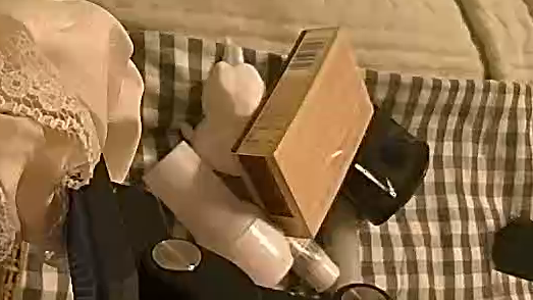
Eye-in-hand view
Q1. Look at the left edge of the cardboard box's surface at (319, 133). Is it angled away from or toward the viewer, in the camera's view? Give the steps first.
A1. Normal (right, down, forward): (0.82, 0.08, -0.56)
Result: Toward.

